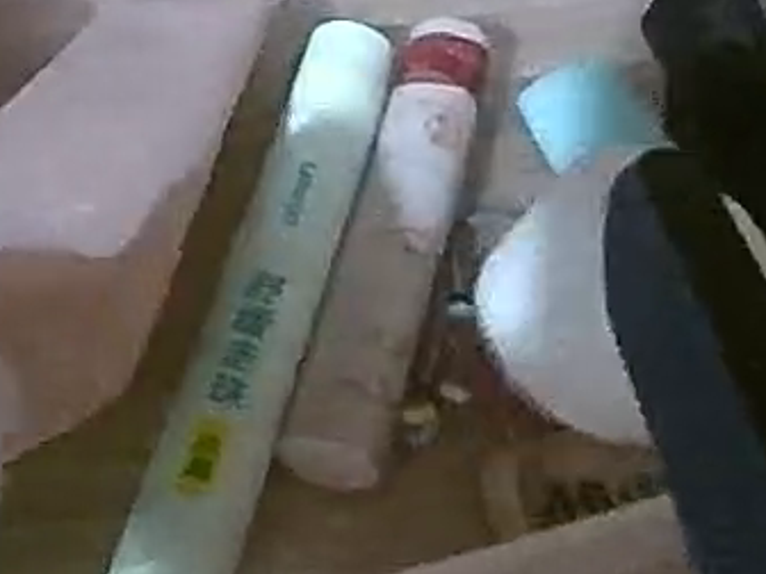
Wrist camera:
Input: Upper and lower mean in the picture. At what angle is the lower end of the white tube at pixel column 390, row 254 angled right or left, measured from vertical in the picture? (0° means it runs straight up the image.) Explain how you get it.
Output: Ends: lower column 318, row 486; upper column 458, row 20
Result: 17 degrees left
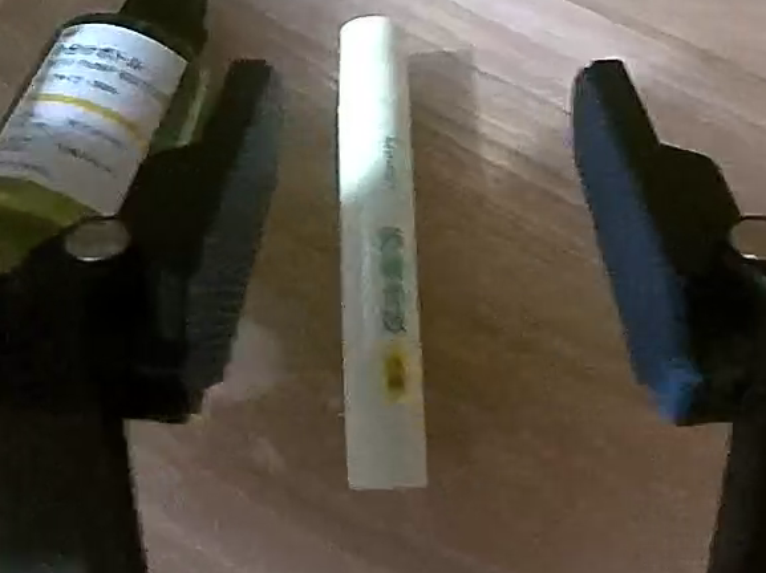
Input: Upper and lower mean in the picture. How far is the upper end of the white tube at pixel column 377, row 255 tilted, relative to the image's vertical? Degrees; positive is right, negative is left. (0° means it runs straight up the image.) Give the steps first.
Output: Ends: upper column 371, row 17; lower column 387, row 489
Result: -2
